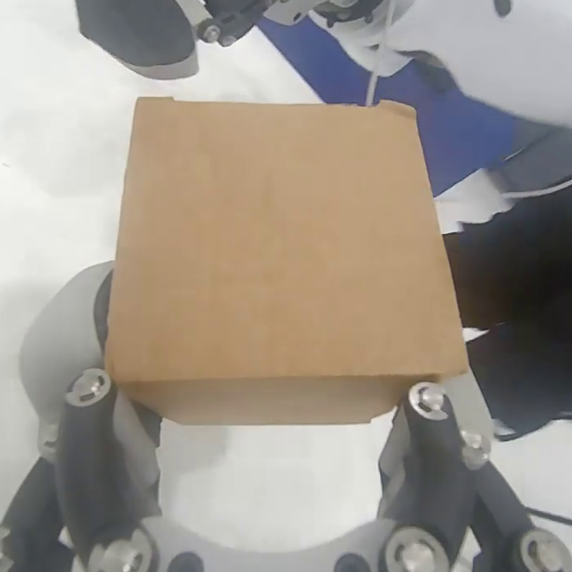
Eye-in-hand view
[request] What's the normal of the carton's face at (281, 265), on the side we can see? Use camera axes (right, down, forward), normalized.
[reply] x=0.07, y=-0.36, z=-0.93
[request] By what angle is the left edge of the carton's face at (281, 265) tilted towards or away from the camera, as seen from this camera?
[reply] Towards by 4 degrees
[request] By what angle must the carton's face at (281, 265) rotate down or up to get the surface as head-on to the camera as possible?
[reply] Turn it down by 24 degrees
